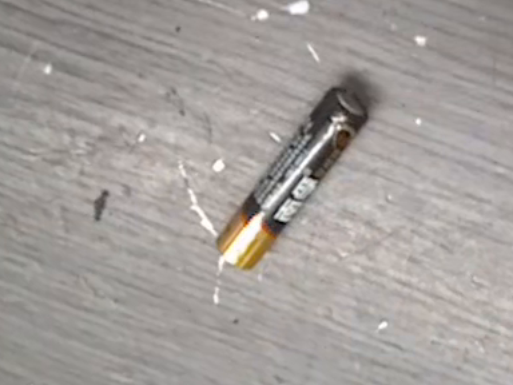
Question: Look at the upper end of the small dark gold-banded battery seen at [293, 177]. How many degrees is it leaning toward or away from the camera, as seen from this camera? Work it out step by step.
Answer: Ends: upper [357, 90]; lower [227, 266]
Axis, lower to upper (right, down, forward): [0.55, -0.73, -0.39]
Result: Toward by 21 deg.

